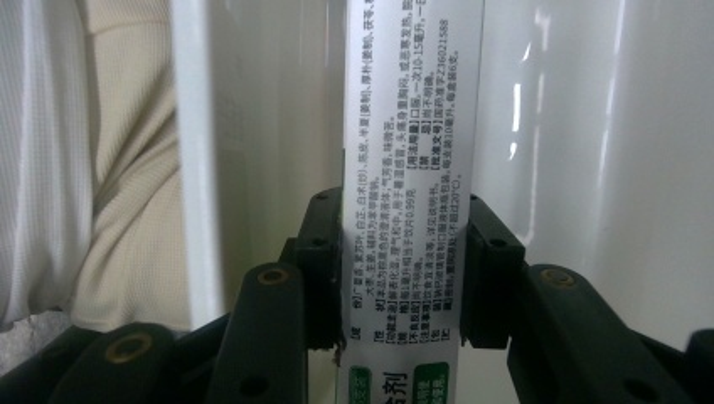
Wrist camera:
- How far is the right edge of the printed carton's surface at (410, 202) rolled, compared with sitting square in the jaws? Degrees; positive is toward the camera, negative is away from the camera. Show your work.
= Normal (right, down, forward): [-0.01, 0.16, -0.99]
Line between the fingertips: [1.00, 0.01, 0.01]
Result: 1
